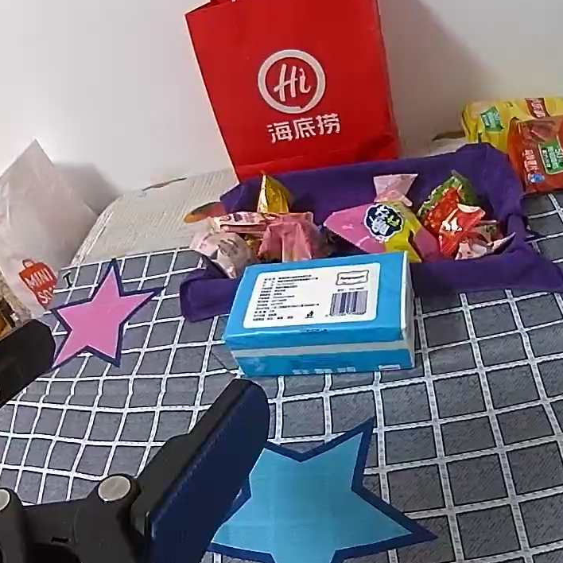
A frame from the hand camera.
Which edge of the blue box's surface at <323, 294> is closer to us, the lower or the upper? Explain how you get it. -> Normal (right, down, forward): [-0.32, -0.69, -0.65]
Result: Lower
